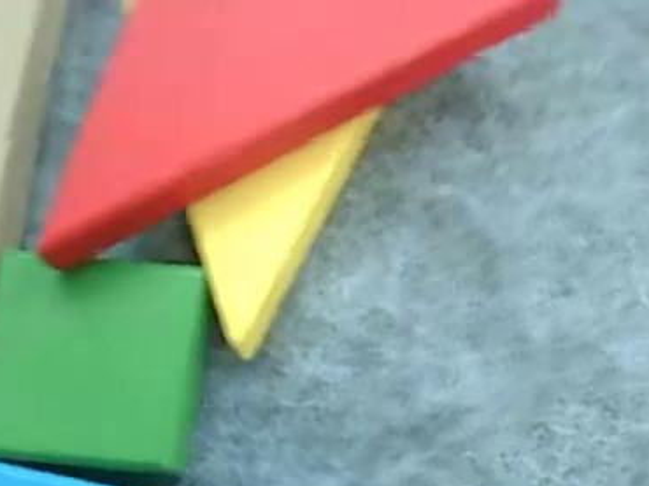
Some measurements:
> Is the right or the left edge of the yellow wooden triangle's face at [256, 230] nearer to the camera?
Right.
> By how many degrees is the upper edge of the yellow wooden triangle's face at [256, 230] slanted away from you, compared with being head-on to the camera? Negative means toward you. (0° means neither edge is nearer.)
22
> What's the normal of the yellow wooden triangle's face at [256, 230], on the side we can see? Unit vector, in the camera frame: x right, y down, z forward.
x=-0.14, y=-0.35, z=-0.93
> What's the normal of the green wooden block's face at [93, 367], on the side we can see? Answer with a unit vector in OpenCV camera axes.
x=-0.15, y=-0.35, z=-0.92
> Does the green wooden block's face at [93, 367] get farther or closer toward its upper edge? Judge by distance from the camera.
Farther.
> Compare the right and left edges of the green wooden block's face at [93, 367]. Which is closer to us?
Right.
